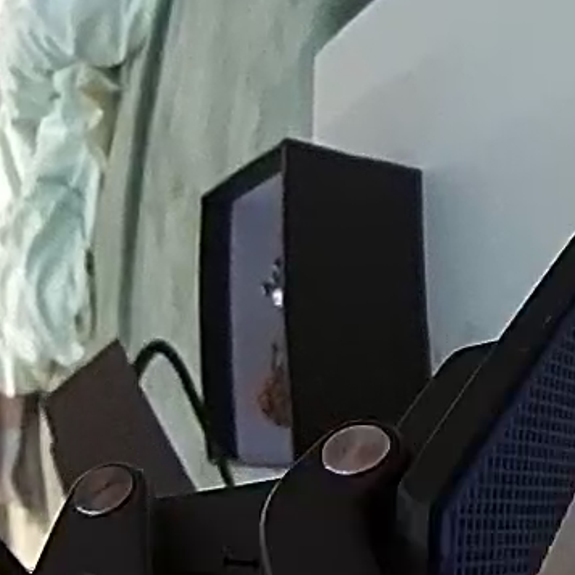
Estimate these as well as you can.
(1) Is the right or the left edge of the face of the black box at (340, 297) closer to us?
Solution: Left
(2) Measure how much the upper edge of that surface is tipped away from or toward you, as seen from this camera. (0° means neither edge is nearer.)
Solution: Away by 9°
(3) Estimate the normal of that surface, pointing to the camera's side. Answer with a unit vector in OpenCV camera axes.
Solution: [0.38, -0.14, -0.91]
